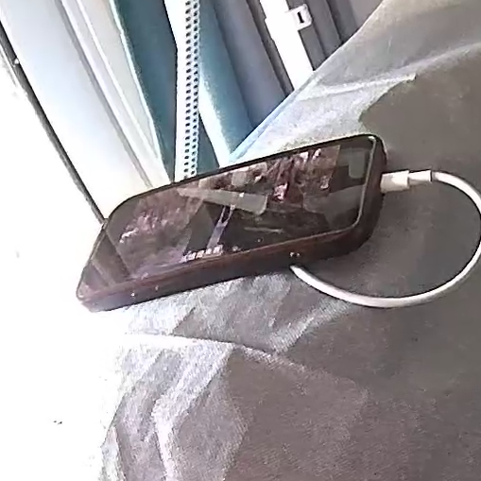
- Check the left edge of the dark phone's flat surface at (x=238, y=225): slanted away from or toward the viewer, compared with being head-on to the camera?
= away
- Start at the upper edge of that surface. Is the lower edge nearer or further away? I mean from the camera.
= nearer
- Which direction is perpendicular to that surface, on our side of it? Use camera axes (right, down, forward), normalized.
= [-0.41, -0.71, -0.57]
